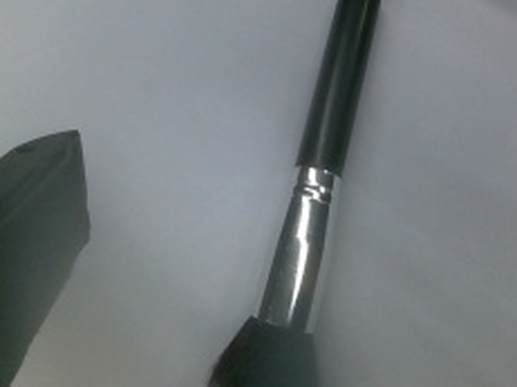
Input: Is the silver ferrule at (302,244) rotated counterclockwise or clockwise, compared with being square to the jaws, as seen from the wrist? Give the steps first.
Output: Ends: upper (321,169); lower (280,325)
Axis, lower to upper (right, down, forward): (0.29, -0.94, 0.18)
Fingers: (0.00, -0.45, 0.89)
Result: Clockwise
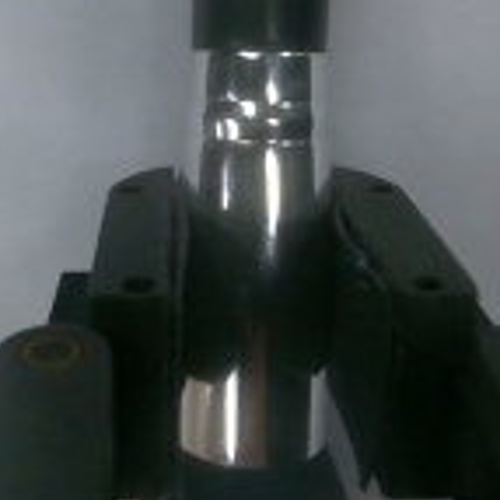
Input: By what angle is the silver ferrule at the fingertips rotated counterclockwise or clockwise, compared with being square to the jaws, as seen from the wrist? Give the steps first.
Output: Ends: upper (251,54); lower (261,467)
Axis, lower to upper (right, down, forward): (-0.02, -0.97, -0.26)
Fingers: (-0.09, -0.39, 0.92)
Result: 3° counterclockwise
